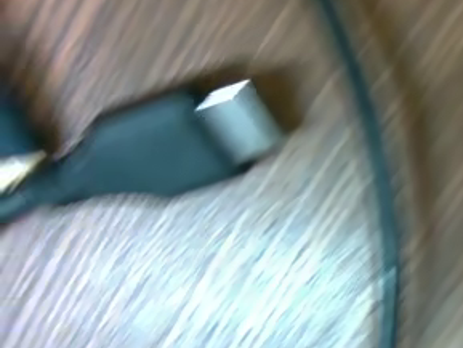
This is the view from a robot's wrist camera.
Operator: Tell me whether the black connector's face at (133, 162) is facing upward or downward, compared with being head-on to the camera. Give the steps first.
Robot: Normal (right, down, forward): x=-0.41, y=0.39, z=-0.82
Result: Downward
